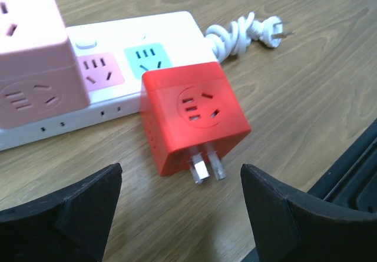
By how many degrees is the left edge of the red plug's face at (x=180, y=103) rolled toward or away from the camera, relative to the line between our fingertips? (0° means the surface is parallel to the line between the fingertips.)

13° toward

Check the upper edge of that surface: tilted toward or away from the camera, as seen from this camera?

Away

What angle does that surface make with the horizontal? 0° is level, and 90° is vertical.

1°

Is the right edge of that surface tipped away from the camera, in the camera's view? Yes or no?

Yes

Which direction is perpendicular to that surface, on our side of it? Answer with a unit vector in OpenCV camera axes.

(0.22, -0.42, -0.88)

